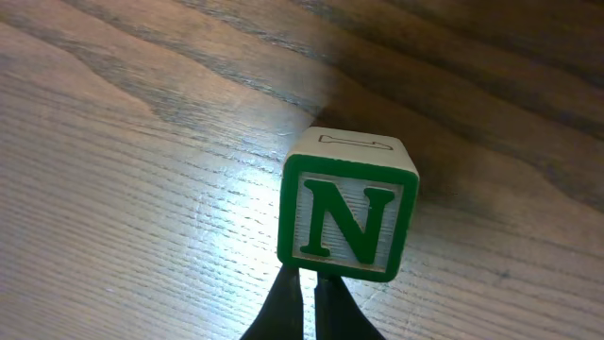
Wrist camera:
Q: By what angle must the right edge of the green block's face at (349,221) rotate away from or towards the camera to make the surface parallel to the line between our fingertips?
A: Turn it away from the camera by 9°
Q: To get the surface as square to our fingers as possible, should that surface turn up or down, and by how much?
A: Turn it down by 7°
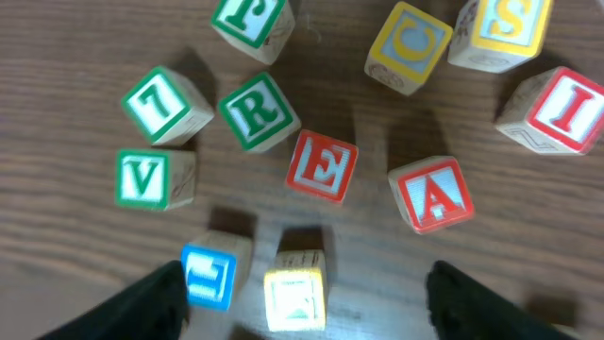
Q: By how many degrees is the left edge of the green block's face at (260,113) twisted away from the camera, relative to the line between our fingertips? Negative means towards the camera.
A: 6
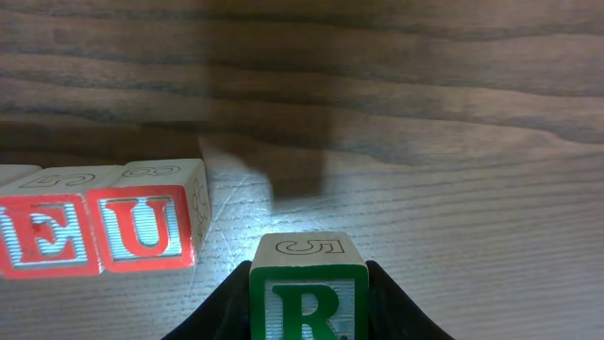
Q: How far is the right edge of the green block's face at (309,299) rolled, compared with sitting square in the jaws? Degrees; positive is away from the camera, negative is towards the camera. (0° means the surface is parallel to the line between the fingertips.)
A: 2
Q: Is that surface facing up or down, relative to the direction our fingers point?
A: Up
